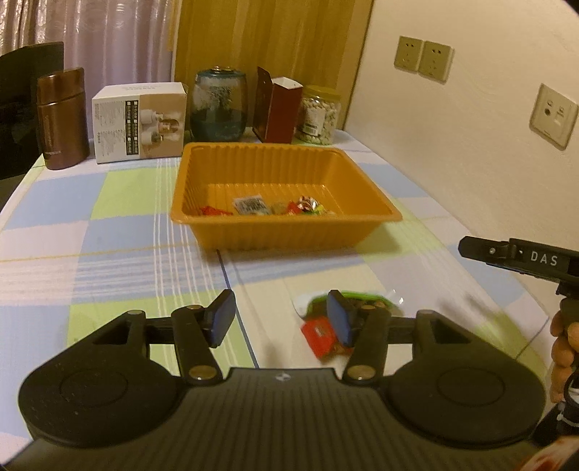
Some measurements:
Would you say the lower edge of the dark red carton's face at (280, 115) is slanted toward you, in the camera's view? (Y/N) N
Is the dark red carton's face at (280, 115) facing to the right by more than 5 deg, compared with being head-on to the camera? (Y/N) Y
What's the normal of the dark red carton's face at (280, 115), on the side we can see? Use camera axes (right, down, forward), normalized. x=0.32, y=0.66, z=-0.68
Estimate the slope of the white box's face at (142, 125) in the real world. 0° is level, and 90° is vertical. 88 deg
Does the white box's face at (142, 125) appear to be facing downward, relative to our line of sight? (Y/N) Y
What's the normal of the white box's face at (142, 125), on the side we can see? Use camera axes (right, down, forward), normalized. x=0.40, y=0.61, z=-0.68
